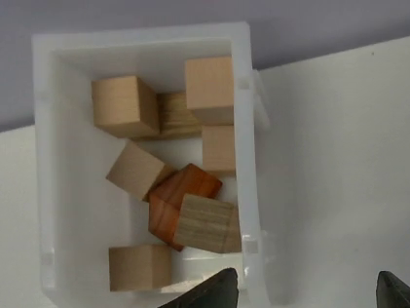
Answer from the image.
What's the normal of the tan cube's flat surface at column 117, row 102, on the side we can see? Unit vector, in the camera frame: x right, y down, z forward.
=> [-0.29, -0.17, -0.94]
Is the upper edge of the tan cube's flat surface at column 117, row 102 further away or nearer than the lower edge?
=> Further away
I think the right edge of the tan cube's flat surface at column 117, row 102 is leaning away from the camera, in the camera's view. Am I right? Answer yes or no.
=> No
